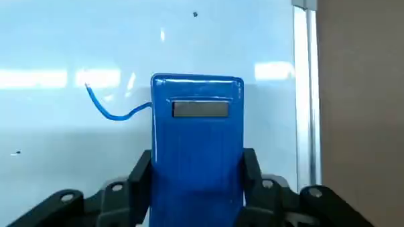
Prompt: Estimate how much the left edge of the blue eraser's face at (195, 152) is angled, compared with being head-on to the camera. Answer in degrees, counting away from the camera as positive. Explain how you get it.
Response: Normal (right, down, forward): (0.05, 0.15, -0.99)
Result: -2

